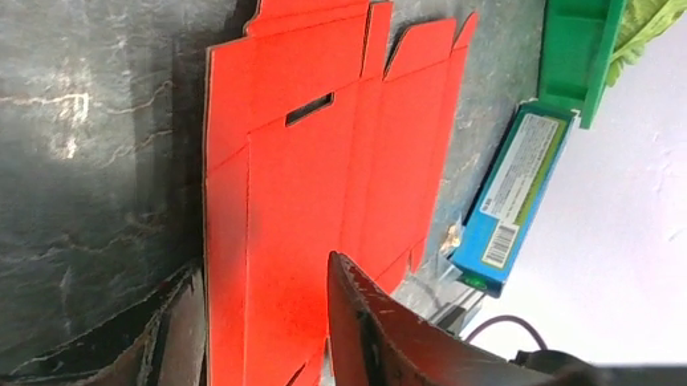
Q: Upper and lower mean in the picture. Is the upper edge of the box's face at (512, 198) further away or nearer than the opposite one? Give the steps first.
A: Normal (right, down, forward): [-0.07, -0.49, -0.87]
Result: further away
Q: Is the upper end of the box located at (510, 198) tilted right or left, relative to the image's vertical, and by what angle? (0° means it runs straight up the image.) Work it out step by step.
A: Ends: upper (553, 106); lower (469, 285)
Result: 25° right
